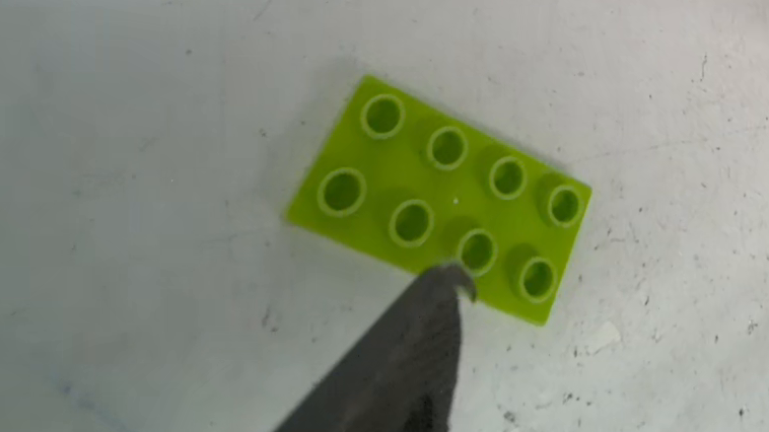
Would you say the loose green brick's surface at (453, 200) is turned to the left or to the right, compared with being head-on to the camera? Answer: Right
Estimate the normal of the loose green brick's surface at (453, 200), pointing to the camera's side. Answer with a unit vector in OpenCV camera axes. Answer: (0.21, -0.02, -0.98)
